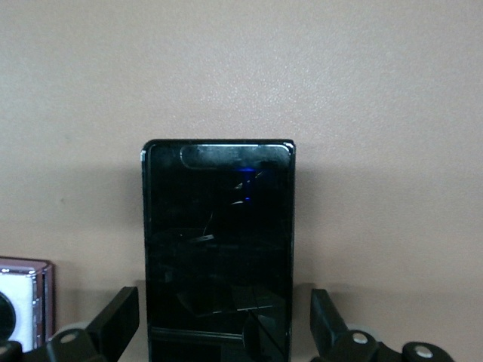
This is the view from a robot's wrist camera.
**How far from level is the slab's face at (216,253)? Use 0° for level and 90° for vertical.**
2°

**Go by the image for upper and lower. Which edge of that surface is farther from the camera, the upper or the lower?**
Lower

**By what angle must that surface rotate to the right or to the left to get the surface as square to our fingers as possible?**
Turn it 1° right

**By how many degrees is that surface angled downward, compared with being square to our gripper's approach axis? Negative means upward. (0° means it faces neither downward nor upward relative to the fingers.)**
1

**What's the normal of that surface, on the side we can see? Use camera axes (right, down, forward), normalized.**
(-0.03, 0.09, -1.00)

